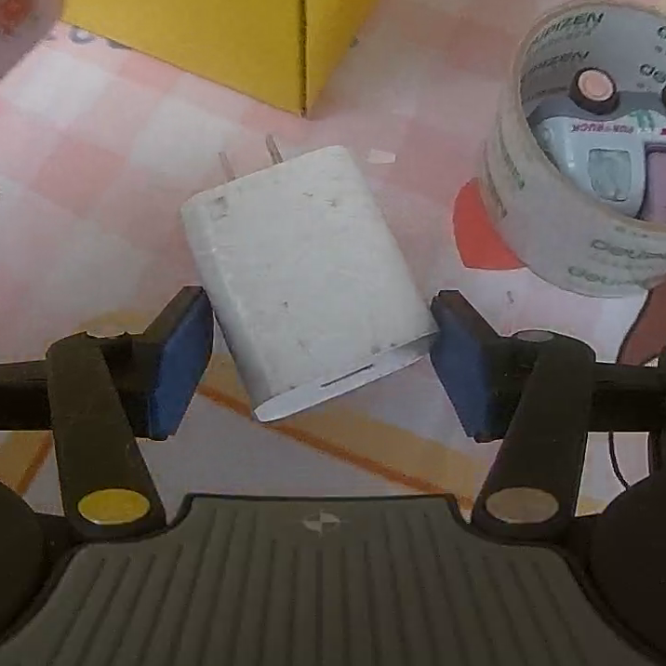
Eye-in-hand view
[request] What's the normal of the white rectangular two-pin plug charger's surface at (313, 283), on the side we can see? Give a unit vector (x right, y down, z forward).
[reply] x=0.00, y=-0.28, z=-0.96
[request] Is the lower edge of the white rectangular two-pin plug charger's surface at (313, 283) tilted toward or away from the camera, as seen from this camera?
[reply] toward the camera
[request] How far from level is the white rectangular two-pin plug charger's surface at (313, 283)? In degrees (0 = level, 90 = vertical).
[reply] 1 deg
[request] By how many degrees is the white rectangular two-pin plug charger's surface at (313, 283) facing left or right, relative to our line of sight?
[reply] 1 deg left
